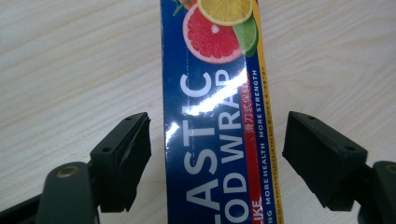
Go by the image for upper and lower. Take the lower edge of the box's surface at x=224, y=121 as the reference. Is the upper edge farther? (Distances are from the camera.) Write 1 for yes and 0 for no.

1

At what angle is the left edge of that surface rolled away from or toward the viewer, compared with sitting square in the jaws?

toward by 1°

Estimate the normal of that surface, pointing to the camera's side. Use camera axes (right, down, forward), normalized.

x=0.02, y=-0.19, z=-0.98

